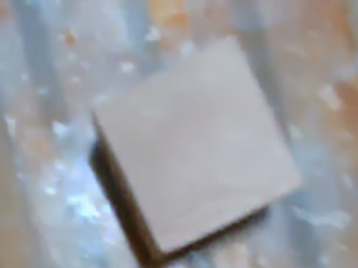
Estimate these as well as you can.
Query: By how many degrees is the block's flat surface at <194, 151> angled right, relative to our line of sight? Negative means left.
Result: 6
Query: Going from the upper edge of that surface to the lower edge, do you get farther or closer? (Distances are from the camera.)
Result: Closer.
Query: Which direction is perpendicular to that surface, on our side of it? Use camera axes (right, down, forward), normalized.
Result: x=0.08, y=-0.20, z=-0.98
